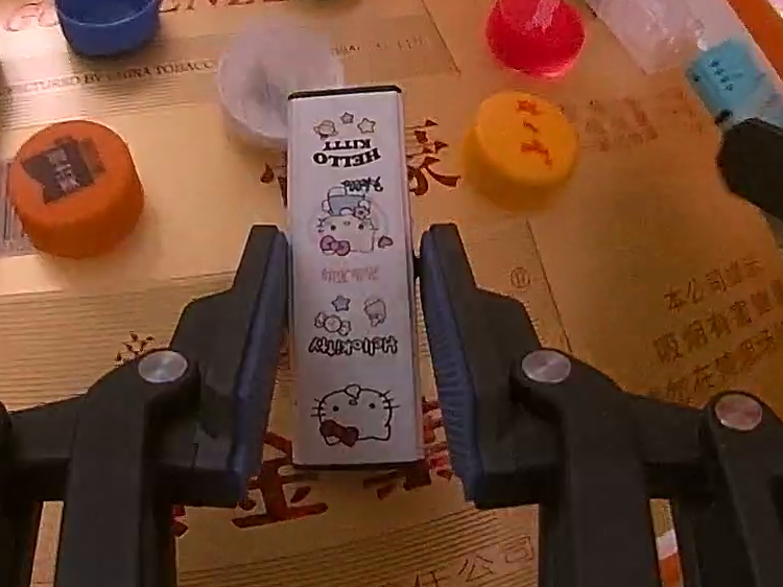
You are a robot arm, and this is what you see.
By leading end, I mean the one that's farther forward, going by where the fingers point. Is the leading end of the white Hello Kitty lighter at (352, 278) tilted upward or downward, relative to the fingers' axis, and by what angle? 50 deg upward.
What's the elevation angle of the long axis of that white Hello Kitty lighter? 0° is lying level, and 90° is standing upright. 16 deg.
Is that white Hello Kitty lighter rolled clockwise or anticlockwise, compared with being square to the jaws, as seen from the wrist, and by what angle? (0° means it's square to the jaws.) 4 deg anticlockwise.
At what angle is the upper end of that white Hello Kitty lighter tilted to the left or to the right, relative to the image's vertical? 3 deg to the left.
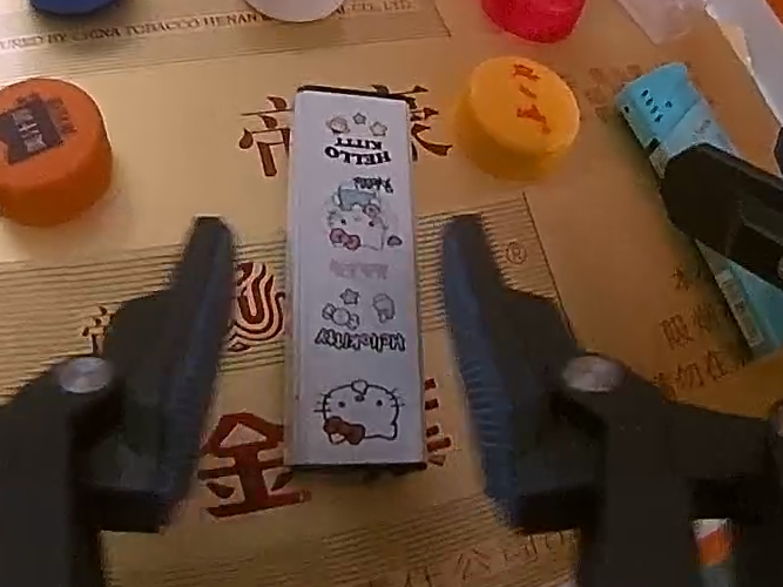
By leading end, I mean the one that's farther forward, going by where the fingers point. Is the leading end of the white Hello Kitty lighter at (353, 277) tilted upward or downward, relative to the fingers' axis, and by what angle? 40 deg upward.
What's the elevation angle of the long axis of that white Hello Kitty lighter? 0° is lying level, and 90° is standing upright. 8 deg.
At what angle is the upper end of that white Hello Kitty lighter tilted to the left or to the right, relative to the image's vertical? 1 deg to the left.
